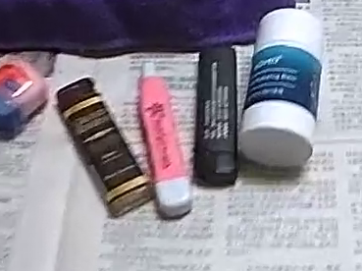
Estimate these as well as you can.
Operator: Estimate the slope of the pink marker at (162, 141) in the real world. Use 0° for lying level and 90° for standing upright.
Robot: 1 deg
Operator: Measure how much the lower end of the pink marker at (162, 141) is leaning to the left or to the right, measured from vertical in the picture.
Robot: right by 12 deg
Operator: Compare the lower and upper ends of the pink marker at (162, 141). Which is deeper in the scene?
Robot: upper
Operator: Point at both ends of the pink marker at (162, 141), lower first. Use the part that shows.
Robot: (178, 218) and (146, 65)
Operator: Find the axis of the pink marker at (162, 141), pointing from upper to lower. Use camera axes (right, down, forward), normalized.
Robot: (0.19, 0.81, -0.55)
